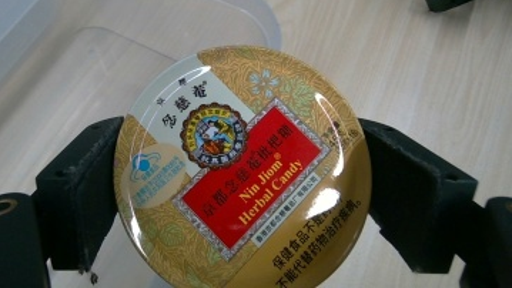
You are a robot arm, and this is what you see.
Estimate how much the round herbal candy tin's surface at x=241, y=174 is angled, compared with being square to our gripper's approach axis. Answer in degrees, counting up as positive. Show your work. Normal (right, down, forward): (0.16, -0.09, -0.98)
Fingers: (-0.14, -0.38, 0.91)
Result: 27
